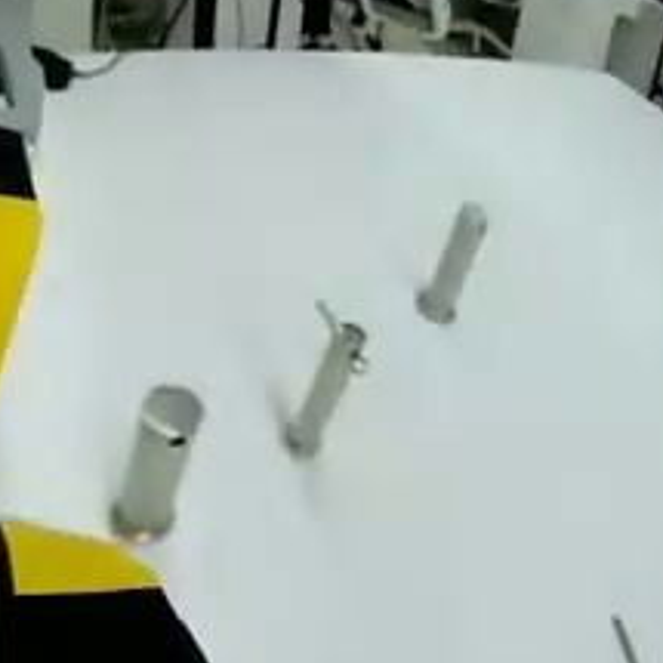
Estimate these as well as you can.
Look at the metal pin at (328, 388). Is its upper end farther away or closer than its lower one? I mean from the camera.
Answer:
Closer.
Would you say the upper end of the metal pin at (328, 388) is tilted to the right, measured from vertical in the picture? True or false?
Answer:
True.
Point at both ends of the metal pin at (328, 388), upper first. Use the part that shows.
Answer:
(359, 323) and (294, 453)
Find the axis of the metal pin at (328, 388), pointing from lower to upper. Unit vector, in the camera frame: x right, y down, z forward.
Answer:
[0.32, -0.72, -0.61]
